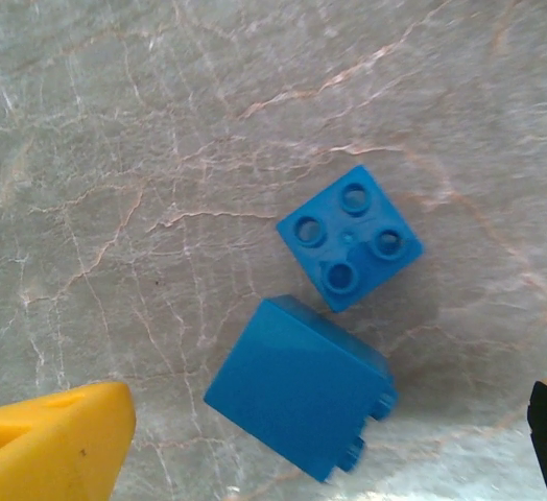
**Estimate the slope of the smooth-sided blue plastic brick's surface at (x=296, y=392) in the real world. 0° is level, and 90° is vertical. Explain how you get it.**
Normal (right, down, forward): [-0.23, -0.06, -0.97]
Up: [-0.23, -0.07, -0.97]
Result: 1 degree

